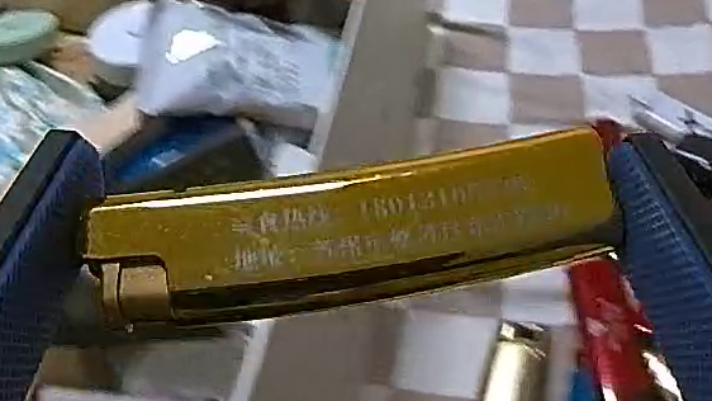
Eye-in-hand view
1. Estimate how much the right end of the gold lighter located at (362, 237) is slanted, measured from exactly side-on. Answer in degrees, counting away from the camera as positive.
4
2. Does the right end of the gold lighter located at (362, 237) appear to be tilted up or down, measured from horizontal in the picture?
up
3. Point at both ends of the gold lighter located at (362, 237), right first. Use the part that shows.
(637, 172) and (83, 276)
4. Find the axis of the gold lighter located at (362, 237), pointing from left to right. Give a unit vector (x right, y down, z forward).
(0.98, -0.18, 0.06)
